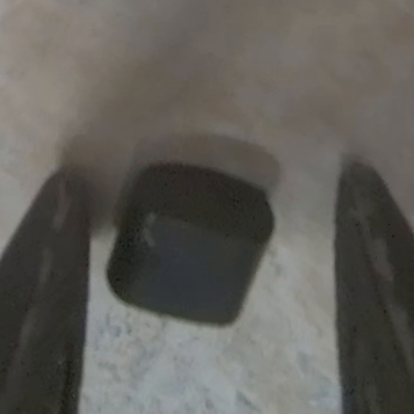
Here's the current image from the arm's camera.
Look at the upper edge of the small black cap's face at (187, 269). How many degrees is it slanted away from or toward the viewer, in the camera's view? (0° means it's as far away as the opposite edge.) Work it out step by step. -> Normal (right, down, forward): (-0.02, 0.74, -0.68)
Result: 51° toward.
